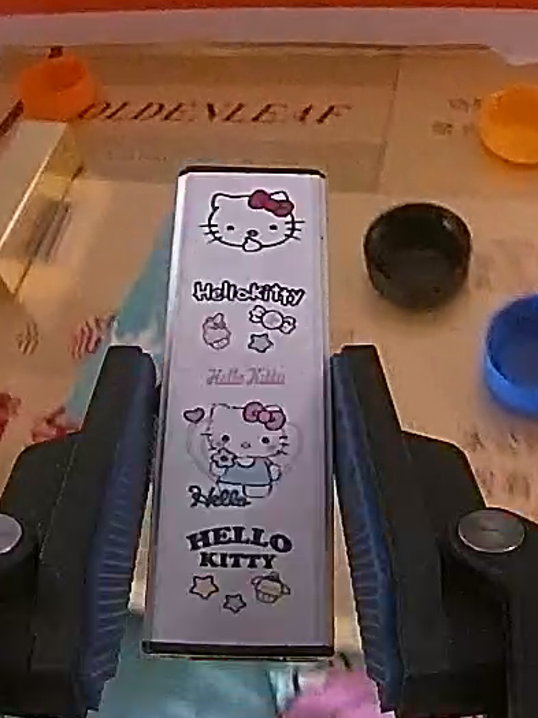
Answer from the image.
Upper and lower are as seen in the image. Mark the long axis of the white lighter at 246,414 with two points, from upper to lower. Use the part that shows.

254,169 and 237,657

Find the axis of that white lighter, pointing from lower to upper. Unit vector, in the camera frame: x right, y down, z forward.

[0.02, -0.93, 0.38]

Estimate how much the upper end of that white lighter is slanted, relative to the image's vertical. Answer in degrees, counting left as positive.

-2

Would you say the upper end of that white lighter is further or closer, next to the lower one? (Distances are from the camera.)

Further.

